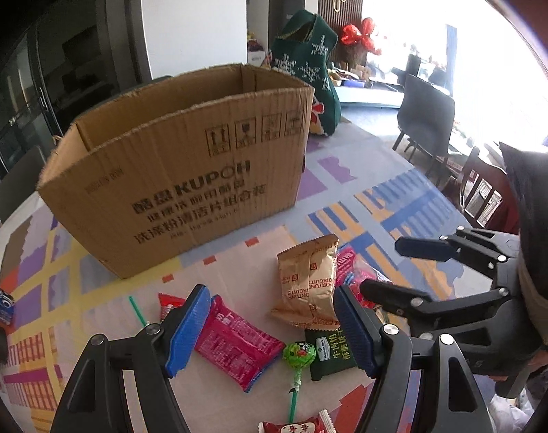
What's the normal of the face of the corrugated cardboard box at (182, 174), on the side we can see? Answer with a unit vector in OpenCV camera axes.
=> (0.48, 0.70, -0.52)
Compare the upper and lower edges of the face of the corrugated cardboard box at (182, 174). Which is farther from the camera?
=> lower
